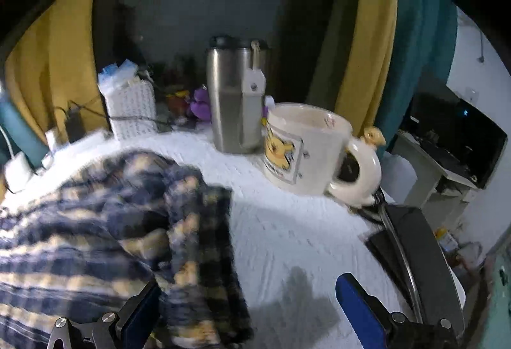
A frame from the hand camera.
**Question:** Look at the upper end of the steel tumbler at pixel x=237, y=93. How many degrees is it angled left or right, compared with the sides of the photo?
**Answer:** 0 degrees

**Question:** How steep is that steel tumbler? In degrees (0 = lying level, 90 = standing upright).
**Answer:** 88 degrees

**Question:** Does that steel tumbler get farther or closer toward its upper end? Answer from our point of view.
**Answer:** Closer

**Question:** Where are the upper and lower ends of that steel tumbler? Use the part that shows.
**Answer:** x=238, y=34 and x=237, y=154

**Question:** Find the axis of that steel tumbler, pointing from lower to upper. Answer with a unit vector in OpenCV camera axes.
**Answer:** [0.04, -0.85, -0.53]

